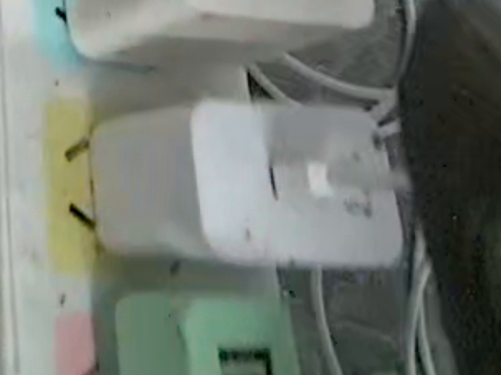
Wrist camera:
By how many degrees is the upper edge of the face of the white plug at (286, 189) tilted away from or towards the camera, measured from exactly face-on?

1 deg away

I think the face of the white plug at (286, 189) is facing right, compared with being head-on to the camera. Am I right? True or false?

true

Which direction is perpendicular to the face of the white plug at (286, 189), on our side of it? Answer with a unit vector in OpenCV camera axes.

(0.46, -0.01, -0.89)

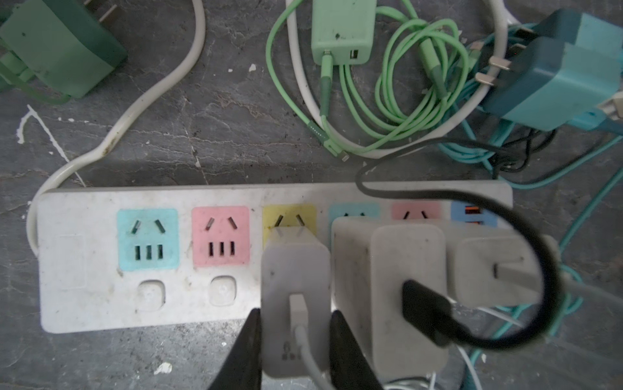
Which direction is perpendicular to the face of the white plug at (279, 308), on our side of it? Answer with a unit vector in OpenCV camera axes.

(0.14, -0.05, -0.99)

